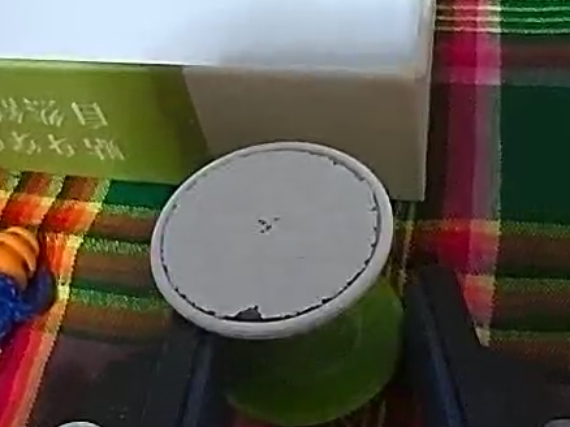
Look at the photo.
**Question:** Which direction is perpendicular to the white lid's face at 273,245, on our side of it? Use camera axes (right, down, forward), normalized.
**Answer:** (-0.16, -0.58, -0.80)

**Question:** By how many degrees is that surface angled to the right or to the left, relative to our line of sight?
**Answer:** 11 deg to the left.

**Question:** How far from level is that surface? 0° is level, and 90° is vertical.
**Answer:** 5 deg.

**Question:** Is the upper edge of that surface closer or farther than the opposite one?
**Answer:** Farther.

